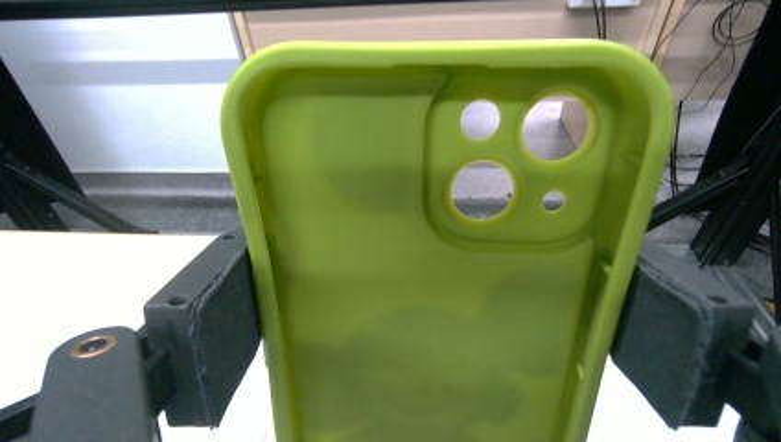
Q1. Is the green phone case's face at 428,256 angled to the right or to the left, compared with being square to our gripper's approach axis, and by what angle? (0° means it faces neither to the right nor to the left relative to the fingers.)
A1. 3 degrees left

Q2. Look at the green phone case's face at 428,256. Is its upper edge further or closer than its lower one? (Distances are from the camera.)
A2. Closer

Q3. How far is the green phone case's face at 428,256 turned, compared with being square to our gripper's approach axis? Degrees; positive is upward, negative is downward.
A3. -4

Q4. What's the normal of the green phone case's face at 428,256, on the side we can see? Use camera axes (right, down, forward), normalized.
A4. x=-0.04, y=0.37, z=-0.93

